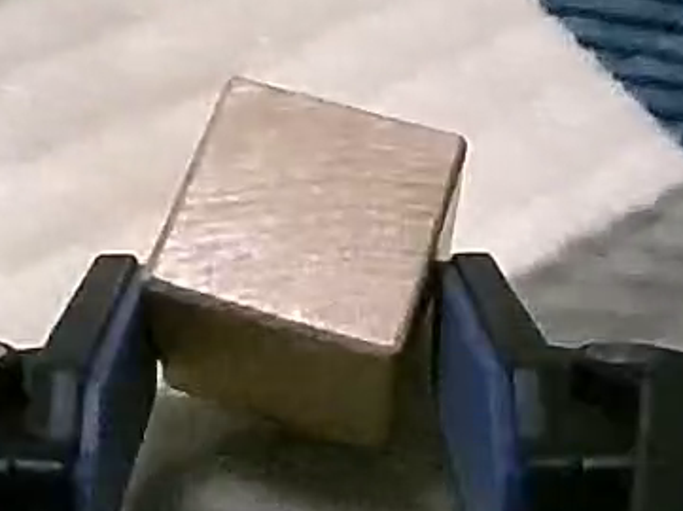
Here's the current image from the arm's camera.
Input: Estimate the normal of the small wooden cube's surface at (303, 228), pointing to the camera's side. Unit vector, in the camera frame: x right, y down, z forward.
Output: [0.05, -0.54, -0.84]
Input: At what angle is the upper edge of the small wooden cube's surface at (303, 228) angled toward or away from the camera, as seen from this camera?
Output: away from the camera by 34°
